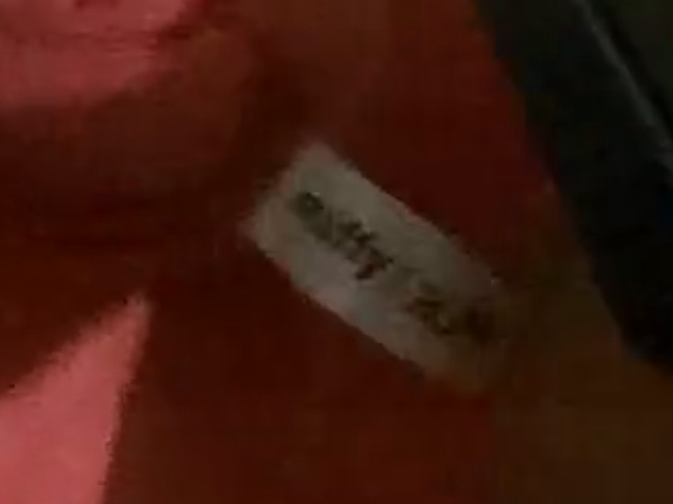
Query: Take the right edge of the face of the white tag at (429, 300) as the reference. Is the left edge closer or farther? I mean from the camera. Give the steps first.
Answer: Normal (right, down, forward): (0.22, 0.14, -0.97)
Result: Closer
